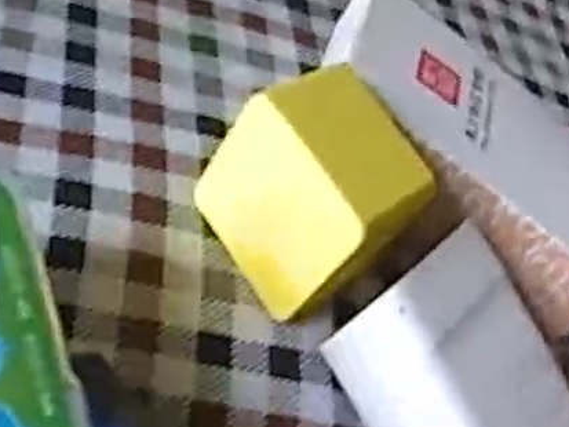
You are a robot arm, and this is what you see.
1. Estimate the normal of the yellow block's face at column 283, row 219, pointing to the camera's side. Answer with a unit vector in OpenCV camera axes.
(-0.59, 0.33, -0.74)
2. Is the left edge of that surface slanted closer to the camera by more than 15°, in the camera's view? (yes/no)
no
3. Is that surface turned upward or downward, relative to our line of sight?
down
